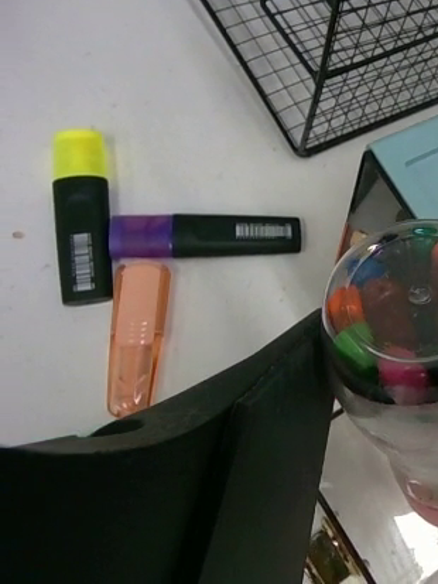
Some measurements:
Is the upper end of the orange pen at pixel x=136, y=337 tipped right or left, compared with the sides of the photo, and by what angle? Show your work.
Ends: upper x=144, y=261; lower x=128, y=416
Result: right by 6 degrees
